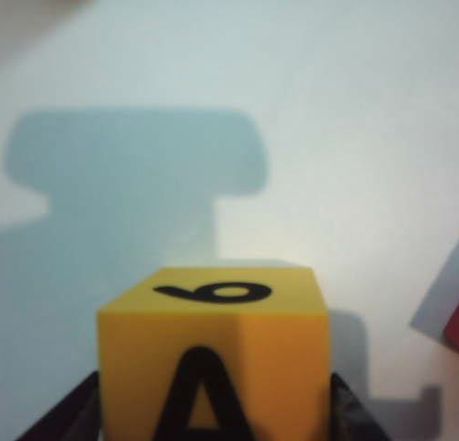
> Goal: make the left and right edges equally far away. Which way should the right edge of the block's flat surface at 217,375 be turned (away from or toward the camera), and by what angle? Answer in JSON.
{"turn": "away", "degrees": 7}
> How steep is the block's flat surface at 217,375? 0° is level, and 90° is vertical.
3°.
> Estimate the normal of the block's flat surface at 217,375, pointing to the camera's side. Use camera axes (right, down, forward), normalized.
x=-0.09, y=0.06, z=-0.99
